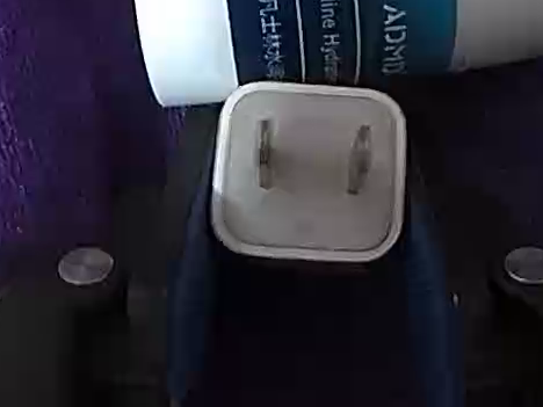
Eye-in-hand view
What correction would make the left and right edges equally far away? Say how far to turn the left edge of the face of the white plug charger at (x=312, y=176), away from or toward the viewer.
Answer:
turn it 3° away from the viewer
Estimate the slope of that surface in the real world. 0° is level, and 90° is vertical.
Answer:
4°
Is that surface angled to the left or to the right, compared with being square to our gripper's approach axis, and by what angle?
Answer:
2° right
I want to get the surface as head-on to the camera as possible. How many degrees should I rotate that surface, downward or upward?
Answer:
turn it 6° down
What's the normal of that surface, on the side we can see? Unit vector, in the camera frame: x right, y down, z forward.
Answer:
x=0.00, y=-0.07, z=-1.00
